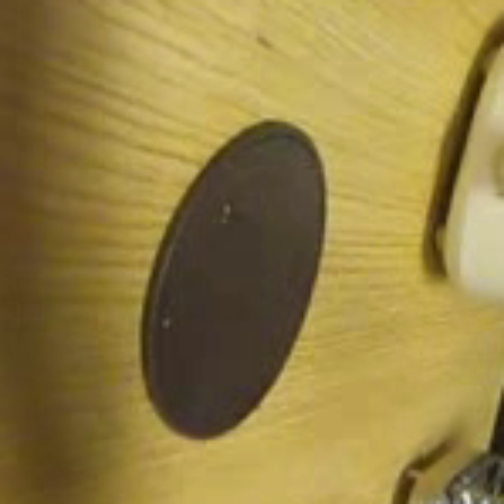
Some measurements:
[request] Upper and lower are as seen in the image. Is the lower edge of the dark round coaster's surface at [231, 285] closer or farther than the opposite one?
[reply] farther
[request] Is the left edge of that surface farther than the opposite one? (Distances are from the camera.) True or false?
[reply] false
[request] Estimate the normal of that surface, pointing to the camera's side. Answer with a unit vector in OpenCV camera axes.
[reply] (0.84, 0.29, -0.45)
